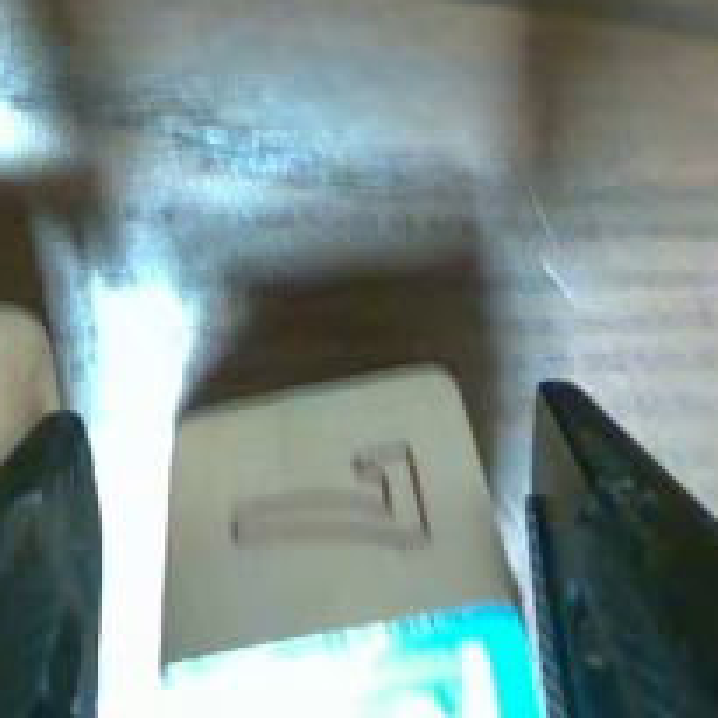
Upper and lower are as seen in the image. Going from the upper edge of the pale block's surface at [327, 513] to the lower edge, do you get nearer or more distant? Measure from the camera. Nearer
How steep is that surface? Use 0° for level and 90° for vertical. 89 degrees
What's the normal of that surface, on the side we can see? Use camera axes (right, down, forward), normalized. (-0.12, -0.79, -0.60)
